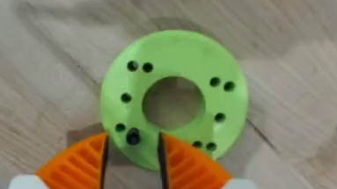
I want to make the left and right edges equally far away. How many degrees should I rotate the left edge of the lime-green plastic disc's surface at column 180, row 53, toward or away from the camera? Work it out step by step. Normal (right, down, forward): (0.10, 0.15, -0.98)
Result: turn it away from the camera by 8 degrees
